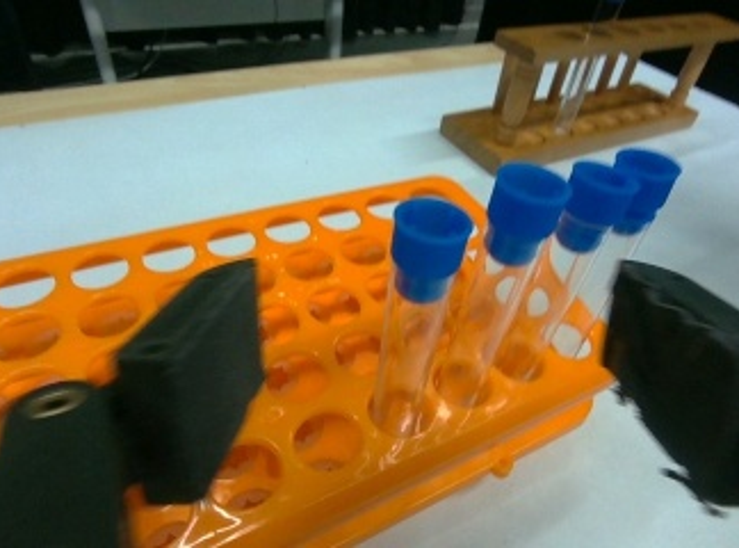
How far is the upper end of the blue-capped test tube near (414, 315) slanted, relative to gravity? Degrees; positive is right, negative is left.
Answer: -2
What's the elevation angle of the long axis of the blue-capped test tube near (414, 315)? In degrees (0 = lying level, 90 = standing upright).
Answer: 88°.
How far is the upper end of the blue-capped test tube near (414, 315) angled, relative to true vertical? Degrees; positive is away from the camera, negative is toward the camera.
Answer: 2
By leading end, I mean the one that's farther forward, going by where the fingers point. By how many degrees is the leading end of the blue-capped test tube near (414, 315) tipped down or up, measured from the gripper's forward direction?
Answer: Down by 66°.
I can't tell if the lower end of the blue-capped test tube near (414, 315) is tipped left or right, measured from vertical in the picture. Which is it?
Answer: Left.
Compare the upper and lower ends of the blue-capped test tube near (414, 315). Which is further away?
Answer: The lower end.
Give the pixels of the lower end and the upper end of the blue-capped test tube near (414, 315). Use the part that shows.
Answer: (392, 434) and (435, 199)
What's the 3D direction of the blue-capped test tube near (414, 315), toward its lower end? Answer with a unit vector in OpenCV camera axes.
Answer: (-0.07, 0.75, 0.66)
